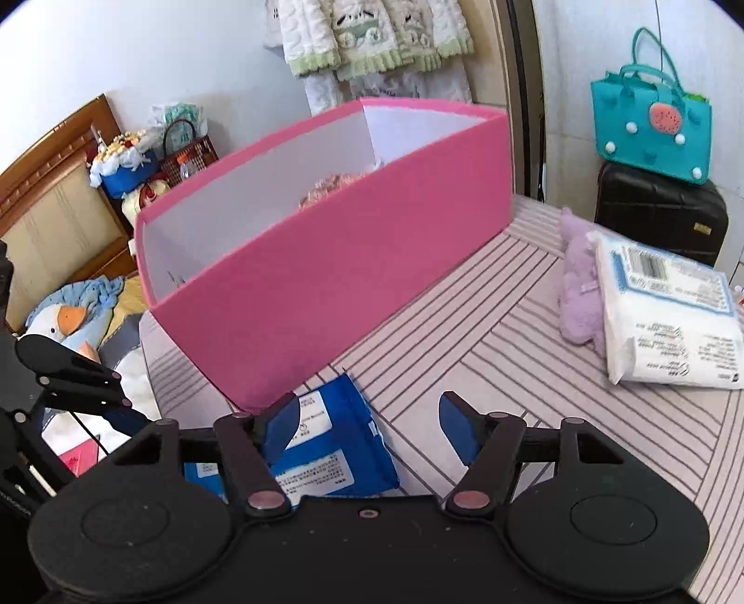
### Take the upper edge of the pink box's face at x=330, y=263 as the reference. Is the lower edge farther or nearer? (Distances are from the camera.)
Farther

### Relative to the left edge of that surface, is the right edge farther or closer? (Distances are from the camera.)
Farther

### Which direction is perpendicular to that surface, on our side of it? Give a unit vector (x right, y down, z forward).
(0.61, 0.45, -0.65)

